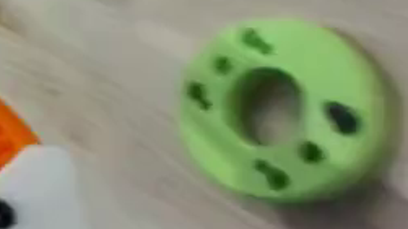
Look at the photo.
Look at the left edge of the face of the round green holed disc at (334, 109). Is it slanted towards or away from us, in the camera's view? away
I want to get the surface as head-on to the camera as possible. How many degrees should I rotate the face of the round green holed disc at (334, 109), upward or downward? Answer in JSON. {"turn": "down", "degrees": 9}
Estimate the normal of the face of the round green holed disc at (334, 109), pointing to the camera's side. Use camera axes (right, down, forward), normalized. [-0.48, -0.15, -0.87]
